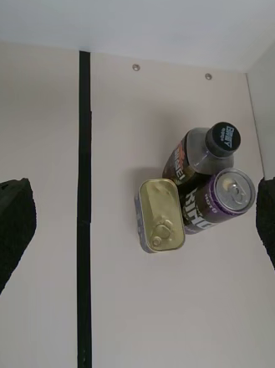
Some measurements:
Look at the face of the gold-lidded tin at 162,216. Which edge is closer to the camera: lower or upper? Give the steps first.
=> Normal (right, down, forward): x=0.15, y=-0.25, z=-0.96
Result: lower
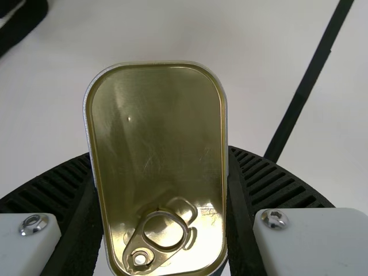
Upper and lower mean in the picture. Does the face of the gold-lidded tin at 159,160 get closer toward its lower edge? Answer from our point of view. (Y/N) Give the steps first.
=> Normal (right, down, forward): x=0.09, y=0.10, z=-0.99
Result: N
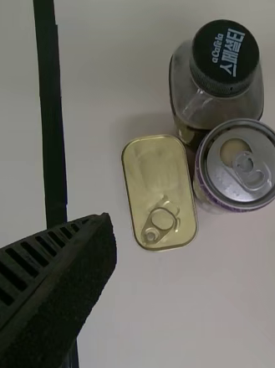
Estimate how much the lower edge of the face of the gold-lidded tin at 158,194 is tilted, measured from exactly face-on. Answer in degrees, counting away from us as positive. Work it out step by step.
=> Normal (right, down, forward): x=-0.19, y=-0.06, z=-0.98
Result: -2
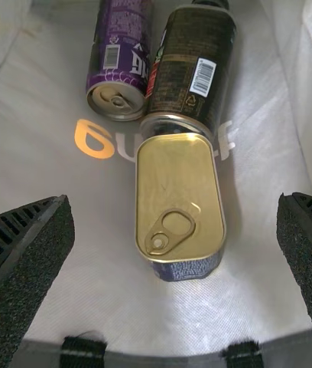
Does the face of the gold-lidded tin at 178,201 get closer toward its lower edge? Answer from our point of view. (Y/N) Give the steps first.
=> Normal (right, down, forward): x=-0.08, y=-0.42, z=-0.90
Result: Y
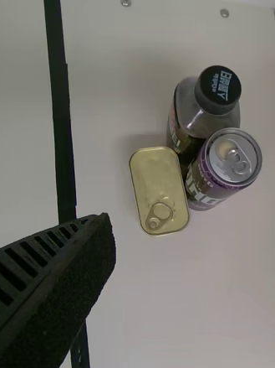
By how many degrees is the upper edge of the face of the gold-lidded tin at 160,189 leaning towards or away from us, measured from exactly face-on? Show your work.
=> Normal (right, down, forward): x=-0.02, y=-0.18, z=-0.98
Result: 9 degrees away
